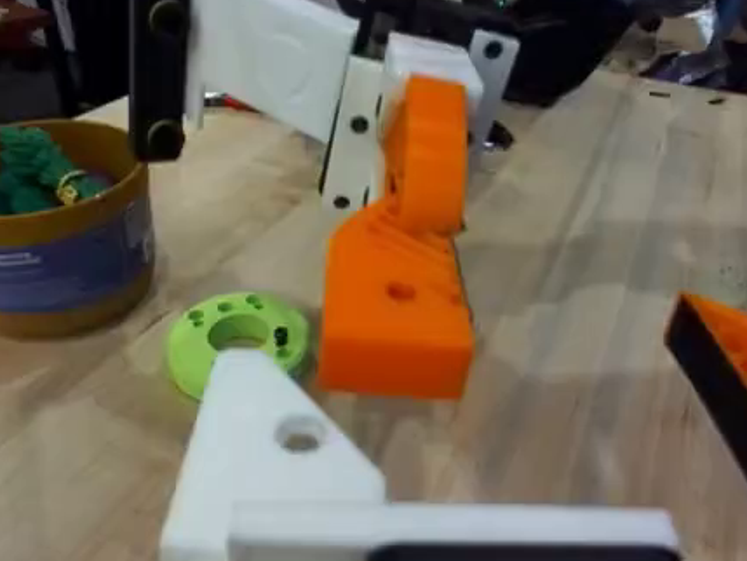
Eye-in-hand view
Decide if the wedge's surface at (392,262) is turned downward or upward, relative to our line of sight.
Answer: up
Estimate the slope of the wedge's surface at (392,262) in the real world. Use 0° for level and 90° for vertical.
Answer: 6°
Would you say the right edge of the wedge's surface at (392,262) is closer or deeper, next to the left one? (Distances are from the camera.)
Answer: deeper
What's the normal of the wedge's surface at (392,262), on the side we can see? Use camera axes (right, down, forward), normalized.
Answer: [0.14, -0.81, -0.57]
